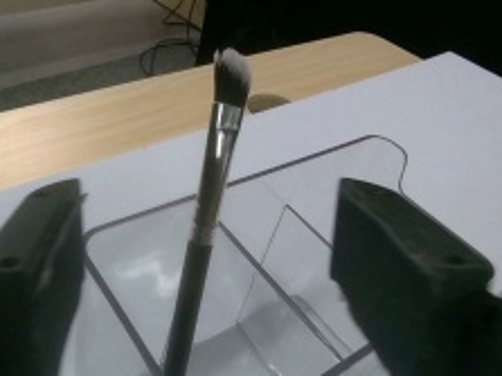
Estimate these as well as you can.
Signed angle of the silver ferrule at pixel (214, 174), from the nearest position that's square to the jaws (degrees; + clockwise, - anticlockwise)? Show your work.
Ends: upper (228, 104); lower (200, 244)
Axis, lower to upper (right, down, forward): (0.21, -0.97, -0.09)
Fingers: (-0.17, -0.31, 0.94)
Result: 11

